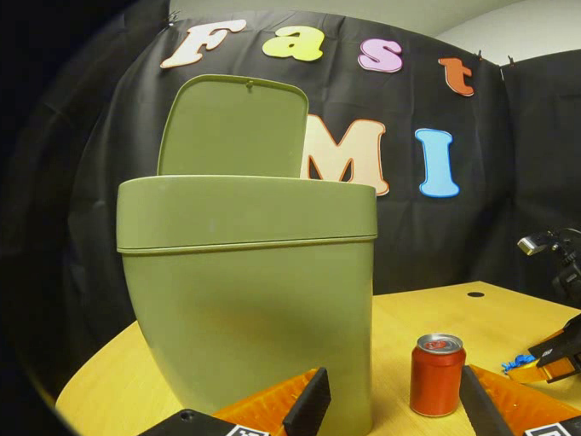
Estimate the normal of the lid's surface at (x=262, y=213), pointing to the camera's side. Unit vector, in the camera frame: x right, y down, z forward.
(0.27, 0.03, -0.96)
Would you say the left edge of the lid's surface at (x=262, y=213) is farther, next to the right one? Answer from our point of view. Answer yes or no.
No.
